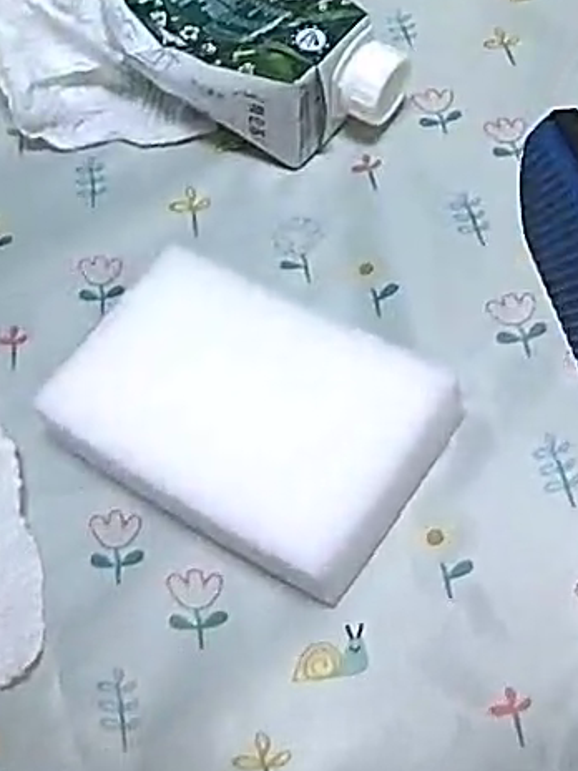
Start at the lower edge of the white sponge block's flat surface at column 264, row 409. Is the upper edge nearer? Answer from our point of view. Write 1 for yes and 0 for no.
0
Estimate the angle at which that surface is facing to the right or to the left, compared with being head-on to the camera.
to the left by 5°
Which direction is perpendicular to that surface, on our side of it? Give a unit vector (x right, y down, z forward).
(-0.06, -0.44, -0.90)
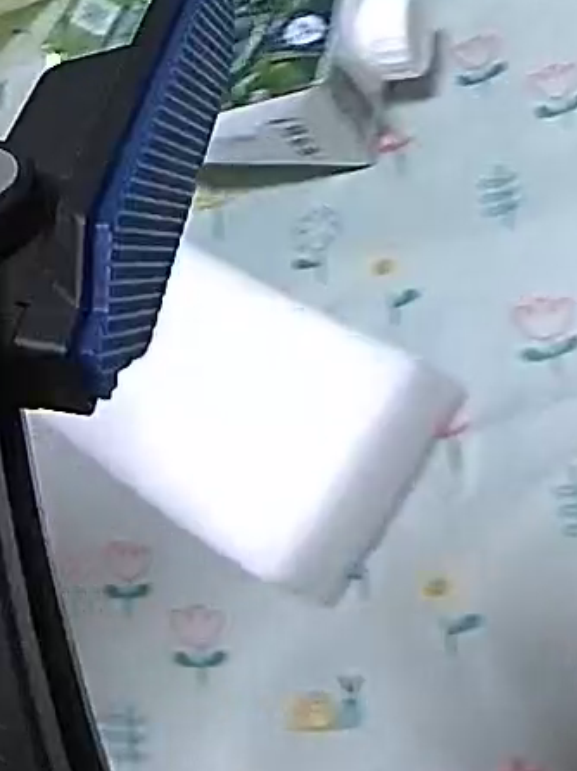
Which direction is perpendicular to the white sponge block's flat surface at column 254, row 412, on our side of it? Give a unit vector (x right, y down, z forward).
(-0.39, -0.36, -0.85)
